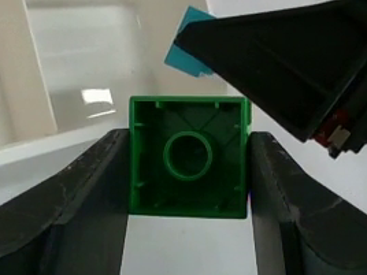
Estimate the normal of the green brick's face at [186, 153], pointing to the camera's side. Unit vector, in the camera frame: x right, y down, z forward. (-0.20, -0.04, -0.98)
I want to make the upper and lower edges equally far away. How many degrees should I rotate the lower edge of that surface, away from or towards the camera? Turn it away from the camera by 1 degree
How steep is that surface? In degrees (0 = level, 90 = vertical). 59 degrees
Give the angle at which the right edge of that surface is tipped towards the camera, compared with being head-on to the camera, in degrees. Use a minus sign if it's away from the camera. 11
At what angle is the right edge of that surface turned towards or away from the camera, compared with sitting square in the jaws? Towards the camera by 8 degrees
